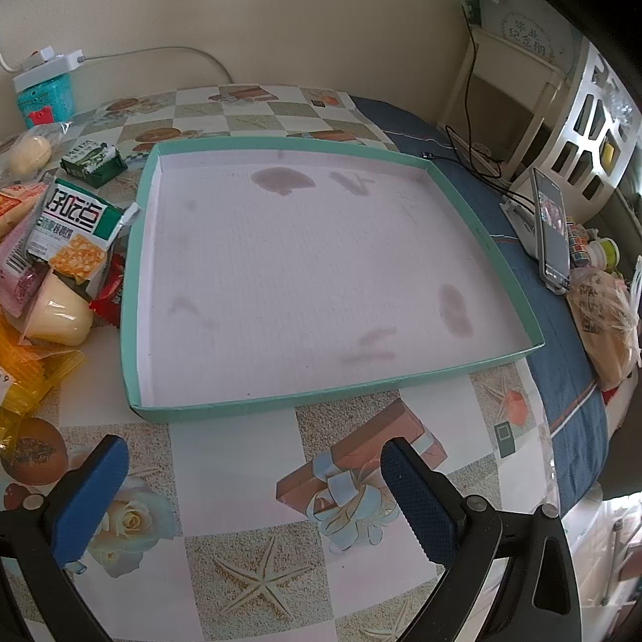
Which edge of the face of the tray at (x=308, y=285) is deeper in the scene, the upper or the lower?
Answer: Upper.
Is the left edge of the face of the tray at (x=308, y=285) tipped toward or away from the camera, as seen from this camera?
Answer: Toward.
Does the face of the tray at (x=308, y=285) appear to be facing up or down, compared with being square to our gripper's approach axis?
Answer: Up.
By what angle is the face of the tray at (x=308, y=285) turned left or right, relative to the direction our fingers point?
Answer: Right by 5 deg.
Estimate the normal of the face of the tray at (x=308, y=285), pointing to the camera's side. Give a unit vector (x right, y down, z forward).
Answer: (0.26, -0.49, -0.83)
